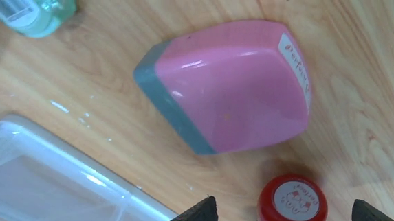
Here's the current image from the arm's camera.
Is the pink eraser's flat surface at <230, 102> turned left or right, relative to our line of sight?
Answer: Left
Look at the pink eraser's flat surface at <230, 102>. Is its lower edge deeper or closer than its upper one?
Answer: Deeper
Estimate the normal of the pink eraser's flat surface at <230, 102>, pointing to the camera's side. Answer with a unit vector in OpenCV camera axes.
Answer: (-0.33, 0.64, -0.70)
